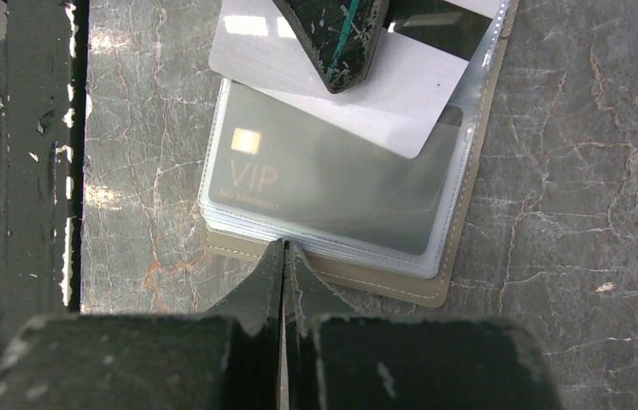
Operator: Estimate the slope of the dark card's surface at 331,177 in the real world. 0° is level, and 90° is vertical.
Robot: 2°
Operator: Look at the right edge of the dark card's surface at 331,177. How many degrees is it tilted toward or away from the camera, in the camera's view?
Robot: 6° toward the camera
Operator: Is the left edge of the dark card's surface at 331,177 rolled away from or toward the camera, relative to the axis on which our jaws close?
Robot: away from the camera
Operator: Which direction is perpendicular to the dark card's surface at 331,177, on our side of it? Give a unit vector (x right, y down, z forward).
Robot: (-0.14, 0.07, -0.99)
